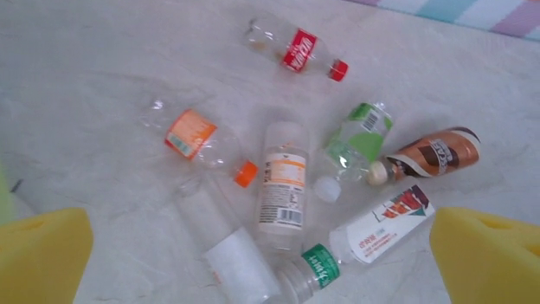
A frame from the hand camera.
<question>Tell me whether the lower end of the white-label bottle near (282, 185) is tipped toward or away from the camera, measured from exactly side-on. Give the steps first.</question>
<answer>Ends: lower (279, 254); upper (284, 121)
Axis, upper to lower (right, down, forward): (-0.06, 0.94, -0.34)
Result: toward</answer>
